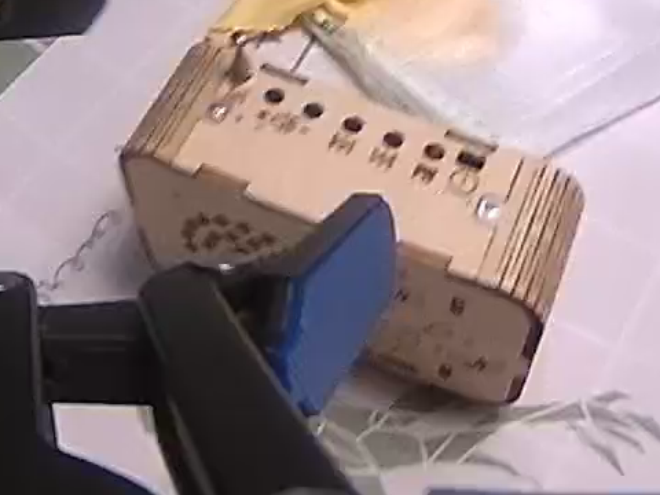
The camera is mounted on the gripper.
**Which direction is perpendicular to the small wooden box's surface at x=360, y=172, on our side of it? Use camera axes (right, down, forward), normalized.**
(-0.01, -0.49, -0.87)

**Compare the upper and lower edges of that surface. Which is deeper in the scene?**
The upper edge

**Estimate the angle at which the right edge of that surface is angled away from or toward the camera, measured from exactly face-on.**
Away from the camera by 2°

